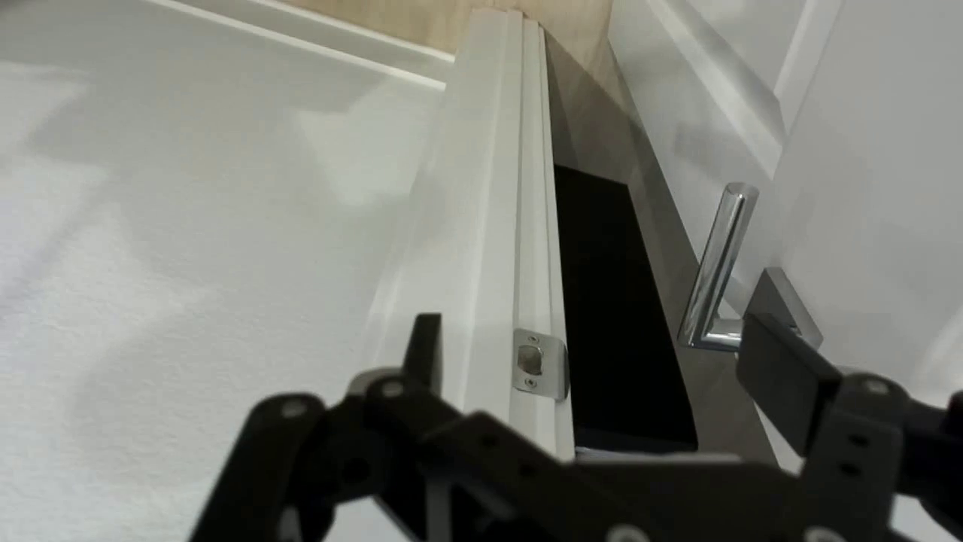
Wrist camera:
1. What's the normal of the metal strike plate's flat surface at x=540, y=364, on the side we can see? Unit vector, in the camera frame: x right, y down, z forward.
[0.28, -0.65, -0.70]
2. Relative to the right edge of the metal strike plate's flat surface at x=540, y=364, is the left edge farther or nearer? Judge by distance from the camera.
nearer
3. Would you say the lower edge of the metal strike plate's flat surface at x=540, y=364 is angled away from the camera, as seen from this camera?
no
